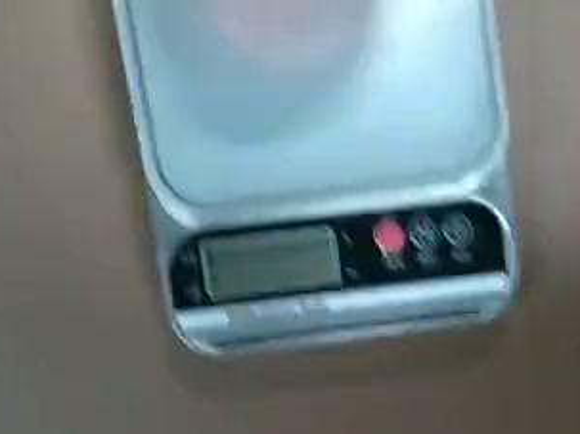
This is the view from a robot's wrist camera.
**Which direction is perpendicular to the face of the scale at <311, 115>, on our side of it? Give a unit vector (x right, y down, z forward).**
(0.01, -0.21, -0.98)

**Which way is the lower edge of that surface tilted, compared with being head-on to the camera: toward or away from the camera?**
Toward

